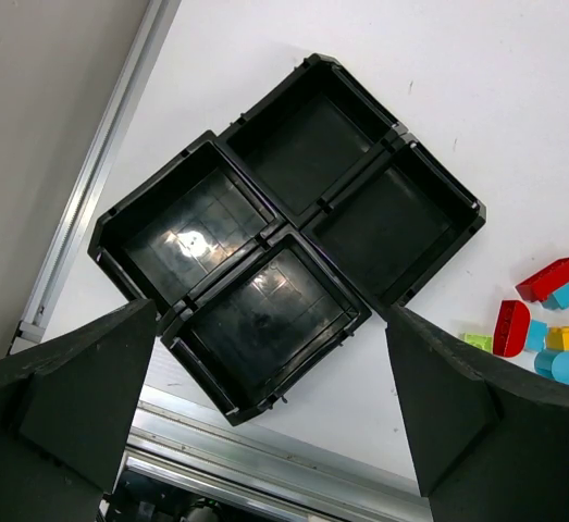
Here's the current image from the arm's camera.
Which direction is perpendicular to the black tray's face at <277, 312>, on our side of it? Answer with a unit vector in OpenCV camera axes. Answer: (0.03, -0.11, -0.99)
